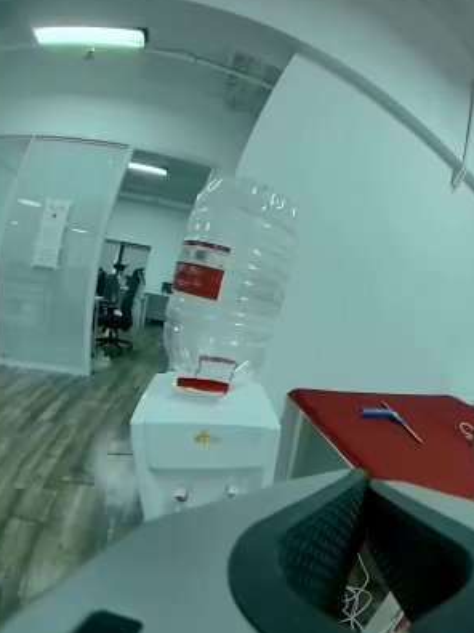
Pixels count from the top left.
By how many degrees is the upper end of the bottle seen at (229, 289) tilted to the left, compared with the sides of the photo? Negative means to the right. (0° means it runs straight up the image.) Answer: -14
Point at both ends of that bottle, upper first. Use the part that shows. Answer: (262, 184) and (209, 394)
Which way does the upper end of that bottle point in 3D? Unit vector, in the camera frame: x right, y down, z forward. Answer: [0.22, -0.97, -0.12]
